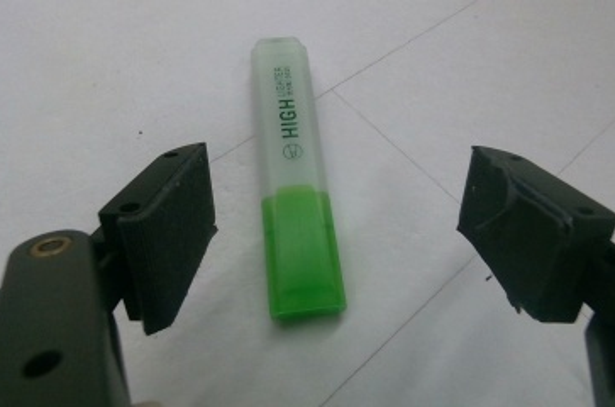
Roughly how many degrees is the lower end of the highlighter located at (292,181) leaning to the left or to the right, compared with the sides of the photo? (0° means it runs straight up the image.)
To the right by 8 degrees

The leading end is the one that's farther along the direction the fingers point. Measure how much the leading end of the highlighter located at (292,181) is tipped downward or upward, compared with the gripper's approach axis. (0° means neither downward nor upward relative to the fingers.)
Upward by 47 degrees

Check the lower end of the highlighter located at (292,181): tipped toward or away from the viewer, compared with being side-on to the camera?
Toward the viewer

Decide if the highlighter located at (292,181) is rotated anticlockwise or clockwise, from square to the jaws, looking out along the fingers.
Anticlockwise

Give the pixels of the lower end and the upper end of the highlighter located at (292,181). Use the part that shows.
(311,318) and (272,38)

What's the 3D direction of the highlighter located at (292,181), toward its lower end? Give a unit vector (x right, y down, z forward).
[0.14, 0.89, -0.42]

